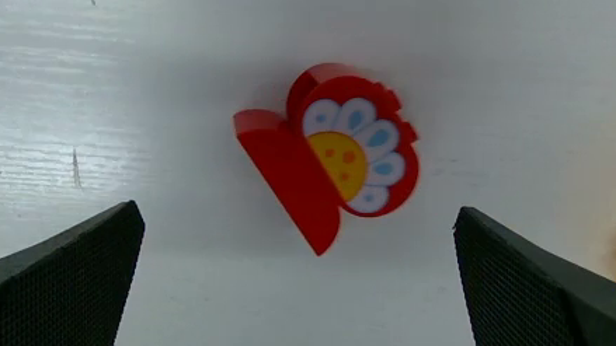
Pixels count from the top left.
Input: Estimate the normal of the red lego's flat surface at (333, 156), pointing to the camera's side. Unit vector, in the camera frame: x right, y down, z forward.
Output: (0.18, 0.33, -0.93)
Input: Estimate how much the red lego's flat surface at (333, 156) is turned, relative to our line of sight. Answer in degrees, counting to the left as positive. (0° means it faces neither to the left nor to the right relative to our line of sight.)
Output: -13
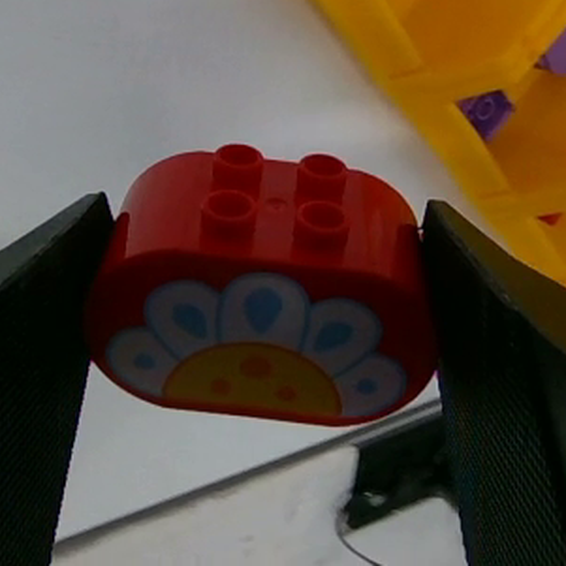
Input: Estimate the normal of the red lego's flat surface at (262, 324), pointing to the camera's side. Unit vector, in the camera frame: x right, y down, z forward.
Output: (-0.05, 0.66, -0.75)
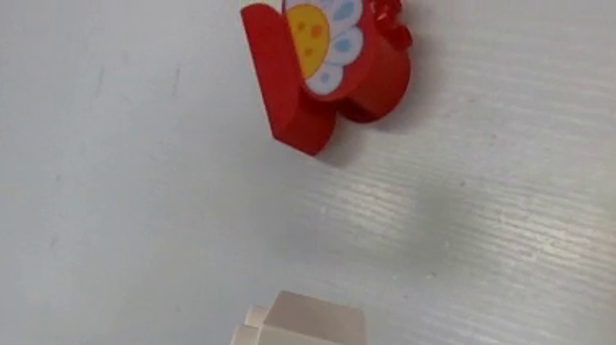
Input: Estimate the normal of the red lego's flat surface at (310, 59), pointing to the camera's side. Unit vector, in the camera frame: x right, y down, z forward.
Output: (-0.54, -0.21, -0.81)
